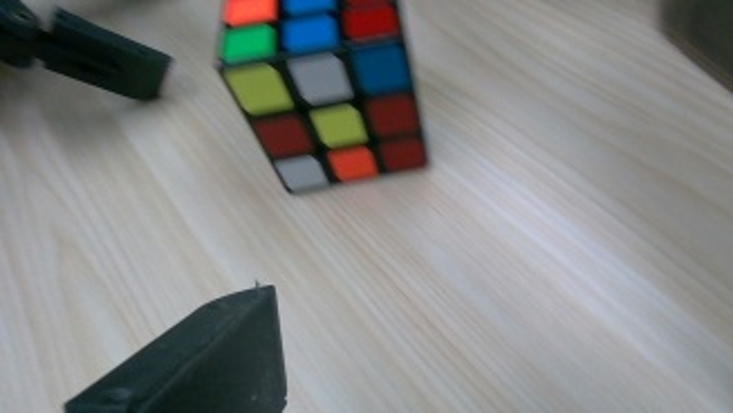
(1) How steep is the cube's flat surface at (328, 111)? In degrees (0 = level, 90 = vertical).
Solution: 89°
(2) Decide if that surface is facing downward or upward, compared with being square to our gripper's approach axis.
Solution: Down
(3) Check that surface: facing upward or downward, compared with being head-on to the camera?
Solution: Down
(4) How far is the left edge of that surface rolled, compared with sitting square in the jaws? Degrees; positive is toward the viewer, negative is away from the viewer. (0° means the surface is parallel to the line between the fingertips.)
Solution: 13
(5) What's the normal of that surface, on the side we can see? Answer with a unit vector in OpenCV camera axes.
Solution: x=0.09, y=0.75, z=-0.66
